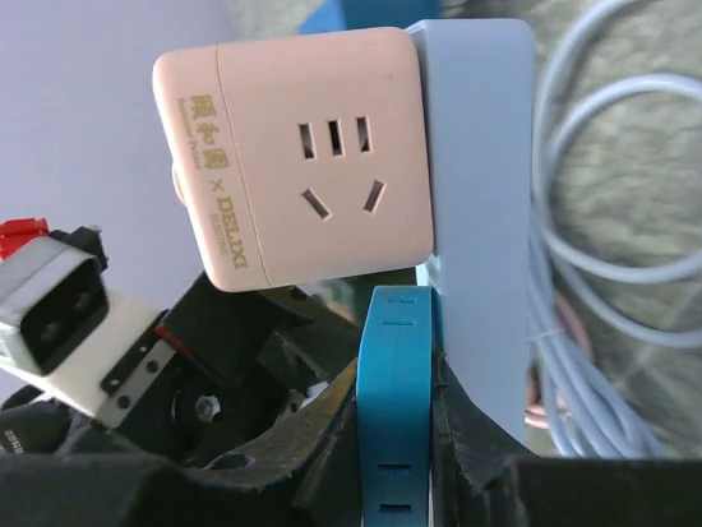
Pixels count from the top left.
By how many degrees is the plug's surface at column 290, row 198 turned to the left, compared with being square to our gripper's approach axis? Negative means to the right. -16
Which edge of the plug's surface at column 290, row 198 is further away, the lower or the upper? the lower edge
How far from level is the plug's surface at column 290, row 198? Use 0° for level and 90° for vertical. 71°
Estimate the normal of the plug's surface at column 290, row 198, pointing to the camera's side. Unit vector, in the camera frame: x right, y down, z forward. (0.13, 0.34, -0.93)
